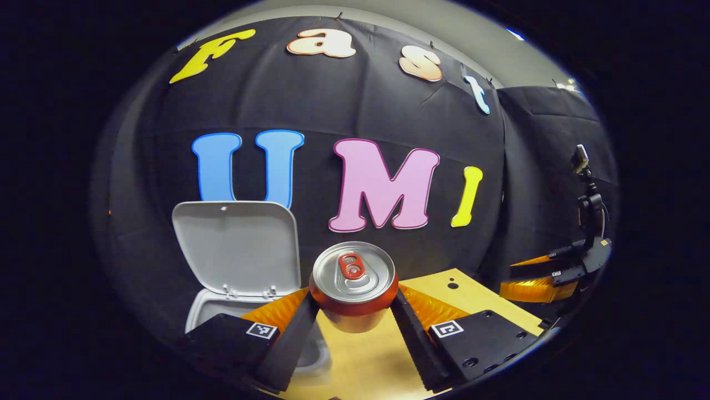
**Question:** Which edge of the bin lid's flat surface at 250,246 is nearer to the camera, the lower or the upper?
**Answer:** Upper

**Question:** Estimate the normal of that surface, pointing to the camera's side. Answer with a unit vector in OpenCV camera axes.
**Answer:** [0.34, 0.28, -0.90]

